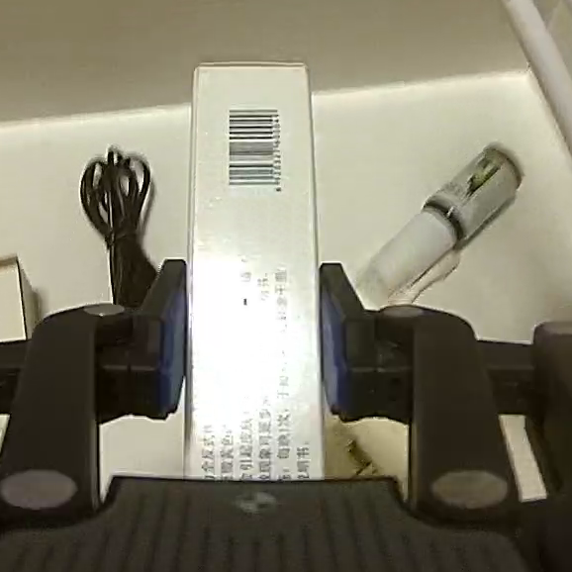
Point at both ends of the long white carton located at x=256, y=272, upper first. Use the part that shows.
x=258, y=63 and x=255, y=479
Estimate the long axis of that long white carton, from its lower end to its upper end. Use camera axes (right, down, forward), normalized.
(-0.01, -0.96, 0.26)
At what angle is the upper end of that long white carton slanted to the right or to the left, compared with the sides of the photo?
0 degrees
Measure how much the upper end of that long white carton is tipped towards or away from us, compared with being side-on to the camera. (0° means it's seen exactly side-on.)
18 degrees away from us
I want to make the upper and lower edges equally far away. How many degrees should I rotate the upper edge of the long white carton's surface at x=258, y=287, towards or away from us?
turn it 15 degrees towards us
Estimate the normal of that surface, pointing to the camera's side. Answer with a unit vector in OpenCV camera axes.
(0.03, -0.26, -0.96)
